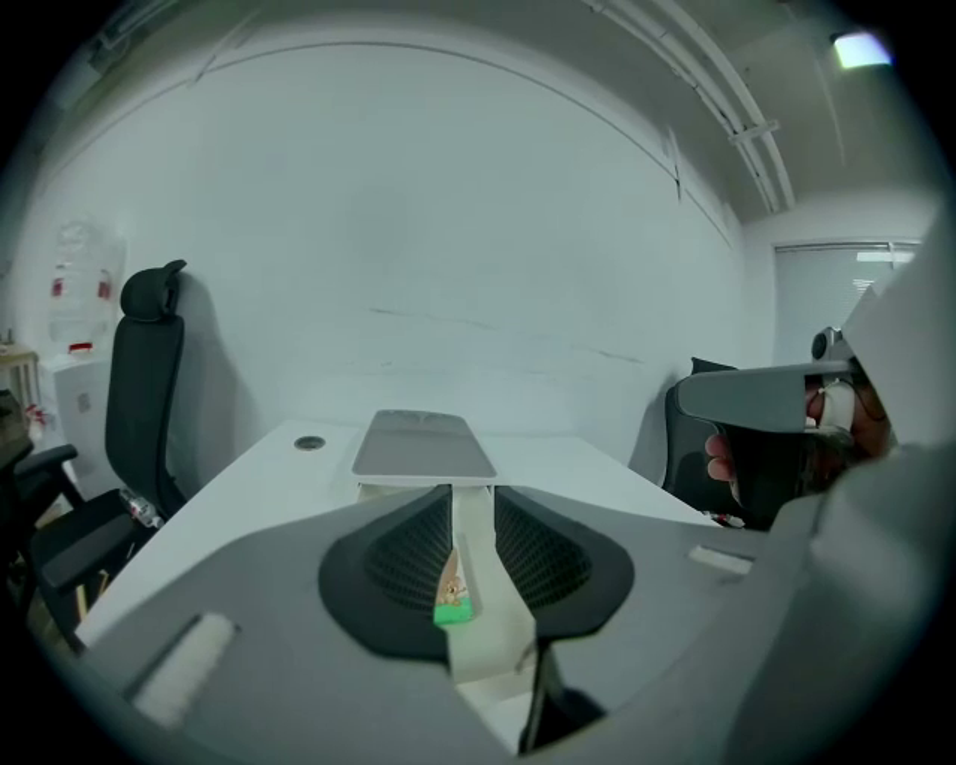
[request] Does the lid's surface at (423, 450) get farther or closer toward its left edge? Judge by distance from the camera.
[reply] closer
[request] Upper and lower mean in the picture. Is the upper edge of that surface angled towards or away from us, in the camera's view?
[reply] away
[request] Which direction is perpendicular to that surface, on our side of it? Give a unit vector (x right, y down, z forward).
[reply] [0.16, -0.97, -0.18]
